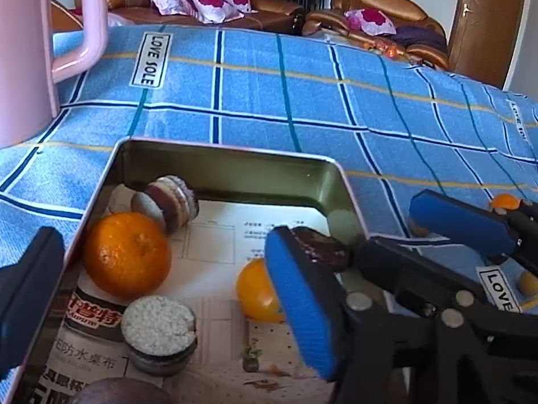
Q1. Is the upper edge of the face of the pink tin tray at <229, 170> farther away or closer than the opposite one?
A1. Closer

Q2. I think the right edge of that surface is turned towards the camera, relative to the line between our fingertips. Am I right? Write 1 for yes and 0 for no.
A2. 1

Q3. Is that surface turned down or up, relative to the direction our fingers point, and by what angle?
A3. 21° down

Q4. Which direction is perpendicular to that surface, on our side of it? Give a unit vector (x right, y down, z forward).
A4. [0.08, 0.71, -0.70]

